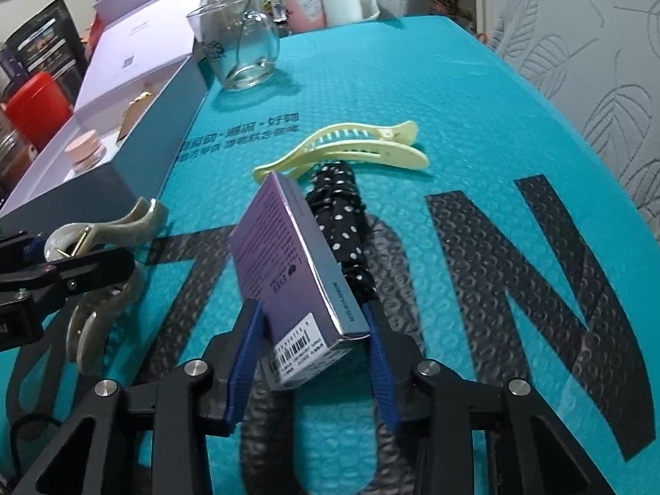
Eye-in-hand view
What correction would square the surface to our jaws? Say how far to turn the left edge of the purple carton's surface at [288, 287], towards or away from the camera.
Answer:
turn it towards the camera by 48 deg
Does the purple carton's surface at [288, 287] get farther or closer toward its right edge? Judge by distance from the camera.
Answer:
closer
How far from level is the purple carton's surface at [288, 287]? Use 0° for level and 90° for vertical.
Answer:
39 deg
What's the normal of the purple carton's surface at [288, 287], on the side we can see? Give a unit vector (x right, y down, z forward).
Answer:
[-0.70, -0.15, -0.70]
